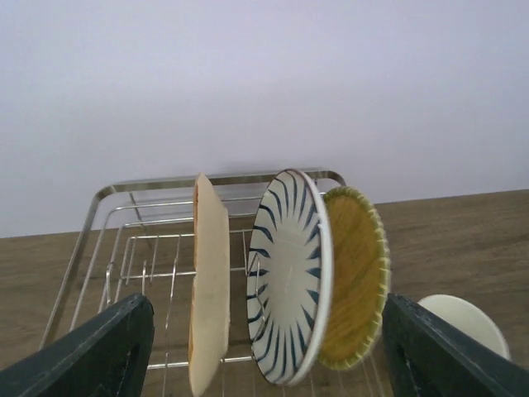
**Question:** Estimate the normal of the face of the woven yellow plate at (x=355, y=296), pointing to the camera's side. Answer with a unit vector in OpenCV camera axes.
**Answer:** [-0.93, -0.21, -0.29]

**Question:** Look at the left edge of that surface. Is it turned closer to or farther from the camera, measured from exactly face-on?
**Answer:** Farther.

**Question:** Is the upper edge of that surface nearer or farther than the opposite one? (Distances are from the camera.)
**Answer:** Farther.

